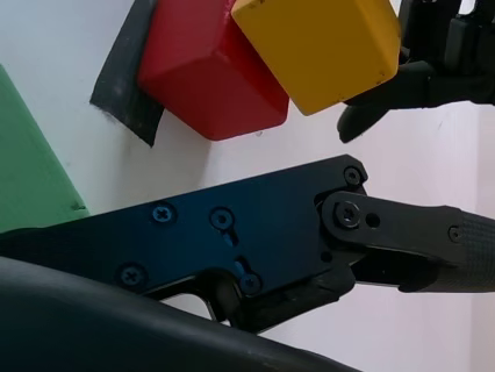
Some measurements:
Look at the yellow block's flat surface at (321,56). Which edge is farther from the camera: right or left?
Left.

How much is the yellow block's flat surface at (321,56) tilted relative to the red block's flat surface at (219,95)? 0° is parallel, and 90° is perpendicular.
20 deg.

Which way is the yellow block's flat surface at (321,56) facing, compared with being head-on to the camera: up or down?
Down.

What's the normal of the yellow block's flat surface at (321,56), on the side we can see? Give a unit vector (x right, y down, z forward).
[-0.23, 0.67, -0.70]

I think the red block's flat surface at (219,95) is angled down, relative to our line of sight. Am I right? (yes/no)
Yes.

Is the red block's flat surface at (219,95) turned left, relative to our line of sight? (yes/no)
Yes.

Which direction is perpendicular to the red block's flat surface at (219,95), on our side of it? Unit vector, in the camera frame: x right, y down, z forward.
[-0.21, 0.88, -0.43]

